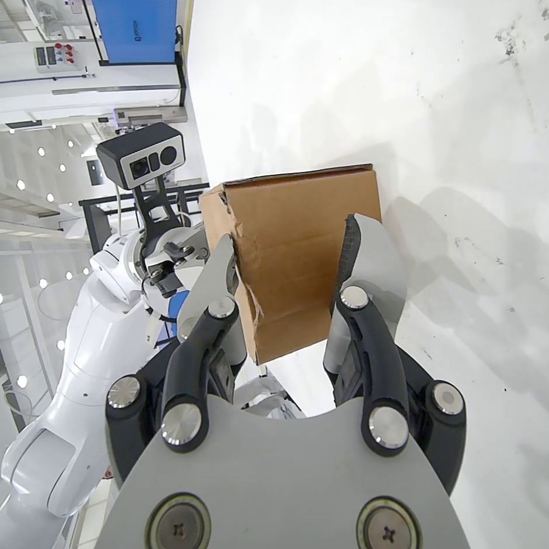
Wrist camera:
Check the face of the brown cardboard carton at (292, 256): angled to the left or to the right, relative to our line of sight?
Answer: Right.
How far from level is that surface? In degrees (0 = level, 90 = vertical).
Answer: 85°.
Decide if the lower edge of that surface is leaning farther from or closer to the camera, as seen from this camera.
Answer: Farther.
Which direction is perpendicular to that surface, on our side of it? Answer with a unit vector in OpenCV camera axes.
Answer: (0.28, 0.28, -0.92)
